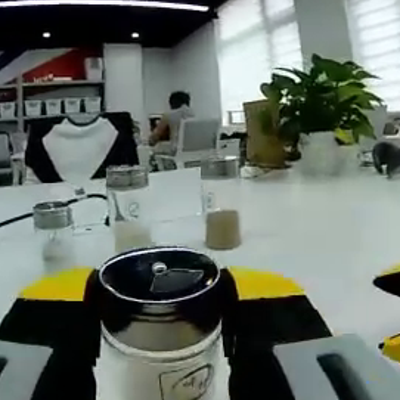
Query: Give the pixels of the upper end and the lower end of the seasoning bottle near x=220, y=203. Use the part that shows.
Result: x=218, y=156 and x=222, y=249
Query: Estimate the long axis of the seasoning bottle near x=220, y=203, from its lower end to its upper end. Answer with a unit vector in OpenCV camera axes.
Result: x=-0.05, y=-0.97, z=-0.24
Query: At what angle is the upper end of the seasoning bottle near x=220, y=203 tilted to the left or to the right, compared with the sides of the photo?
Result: 2 degrees left
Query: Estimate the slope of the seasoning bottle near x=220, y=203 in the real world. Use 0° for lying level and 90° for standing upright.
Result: 90 degrees
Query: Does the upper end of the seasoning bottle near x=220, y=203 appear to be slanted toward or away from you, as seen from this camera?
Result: Toward
